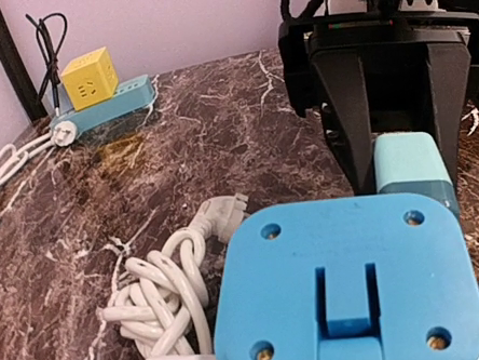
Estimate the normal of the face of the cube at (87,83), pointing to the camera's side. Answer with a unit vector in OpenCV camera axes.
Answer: (0.16, 0.60, -0.78)
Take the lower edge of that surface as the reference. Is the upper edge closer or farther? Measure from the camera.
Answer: closer
